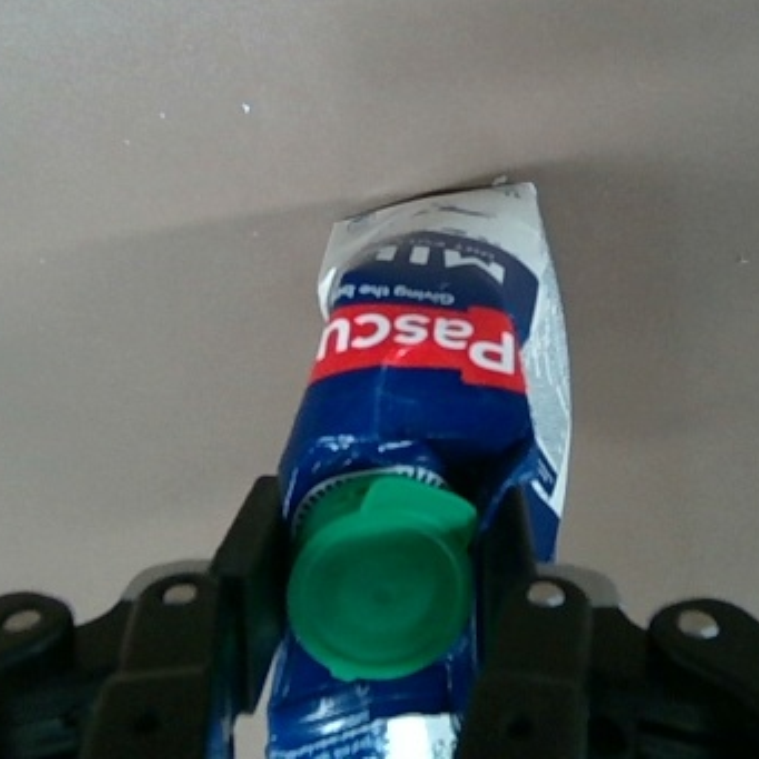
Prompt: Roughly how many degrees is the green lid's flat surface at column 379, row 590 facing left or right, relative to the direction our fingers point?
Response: Right by 1°

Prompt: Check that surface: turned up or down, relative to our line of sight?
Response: Down

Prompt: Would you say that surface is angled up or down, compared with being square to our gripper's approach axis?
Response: Up

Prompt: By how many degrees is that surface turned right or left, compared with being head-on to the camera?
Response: Left by 3°

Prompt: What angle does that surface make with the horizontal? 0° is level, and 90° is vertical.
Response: 21°

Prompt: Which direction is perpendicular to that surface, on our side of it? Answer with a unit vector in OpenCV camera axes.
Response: [-0.05, 0.09, -0.99]

